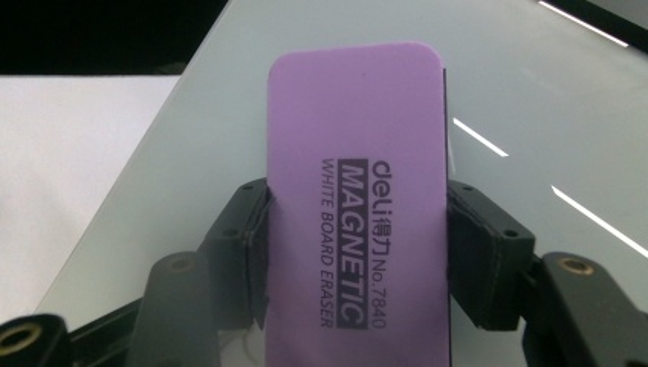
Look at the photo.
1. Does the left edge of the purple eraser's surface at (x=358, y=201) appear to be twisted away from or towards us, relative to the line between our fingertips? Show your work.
Normal (right, down, forward): [-0.18, -0.02, -0.98]
Line between the fingertips: [1.00, 0.01, 0.01]
Result: away
